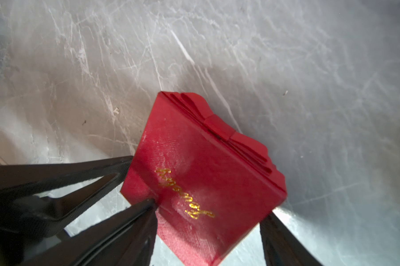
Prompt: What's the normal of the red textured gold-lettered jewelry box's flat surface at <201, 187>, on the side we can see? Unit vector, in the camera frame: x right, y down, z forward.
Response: x=-0.43, y=0.18, z=-0.89

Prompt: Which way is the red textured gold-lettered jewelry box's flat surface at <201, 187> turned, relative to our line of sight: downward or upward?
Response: down

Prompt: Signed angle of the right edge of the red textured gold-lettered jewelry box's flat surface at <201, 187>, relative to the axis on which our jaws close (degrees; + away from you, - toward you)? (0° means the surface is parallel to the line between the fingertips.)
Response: -22

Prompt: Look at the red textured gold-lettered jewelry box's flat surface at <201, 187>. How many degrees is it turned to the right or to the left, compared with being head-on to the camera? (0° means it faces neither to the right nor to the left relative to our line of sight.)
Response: 28 degrees left

